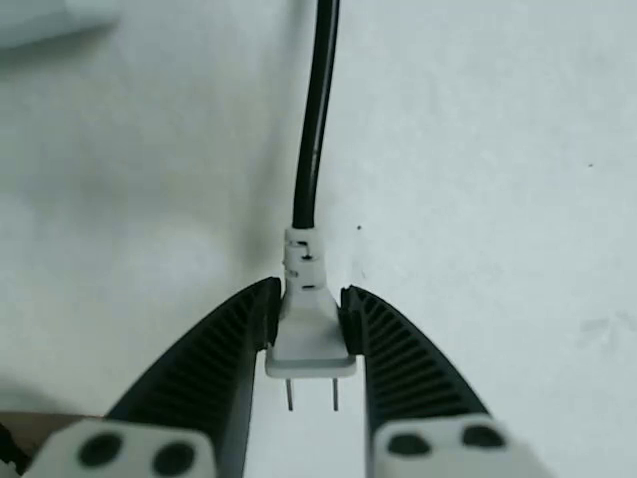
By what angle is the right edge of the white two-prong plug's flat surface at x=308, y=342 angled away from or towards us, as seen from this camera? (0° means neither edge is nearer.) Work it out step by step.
Normal (right, down, forward): (-0.05, -0.19, -0.98)
Result: 4 deg towards us
